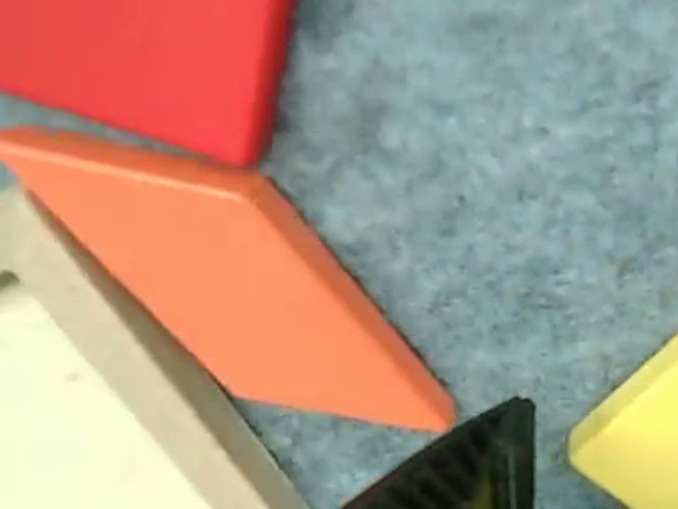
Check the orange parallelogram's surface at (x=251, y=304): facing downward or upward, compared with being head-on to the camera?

down

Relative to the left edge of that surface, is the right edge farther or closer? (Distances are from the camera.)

closer

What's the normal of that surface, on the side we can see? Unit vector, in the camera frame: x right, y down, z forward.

[-0.30, 0.50, -0.82]

